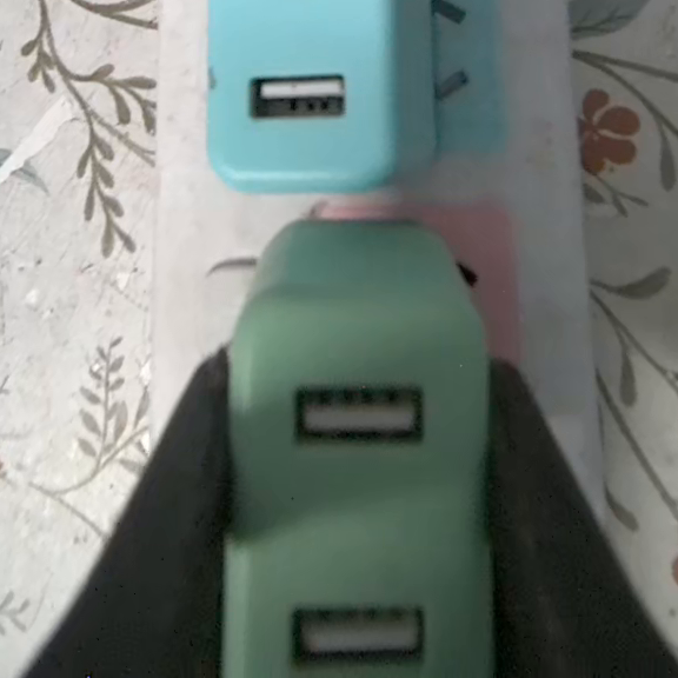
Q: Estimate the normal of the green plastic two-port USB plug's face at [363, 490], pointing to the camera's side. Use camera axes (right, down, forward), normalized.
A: x=-0.03, y=0.25, z=-0.97
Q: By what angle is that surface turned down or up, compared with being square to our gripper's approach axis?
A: 37° up
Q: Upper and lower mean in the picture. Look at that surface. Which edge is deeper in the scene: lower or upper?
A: the lower edge
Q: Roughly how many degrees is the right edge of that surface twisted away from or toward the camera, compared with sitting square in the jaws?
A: 1° toward the camera
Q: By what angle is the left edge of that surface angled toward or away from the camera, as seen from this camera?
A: 0°
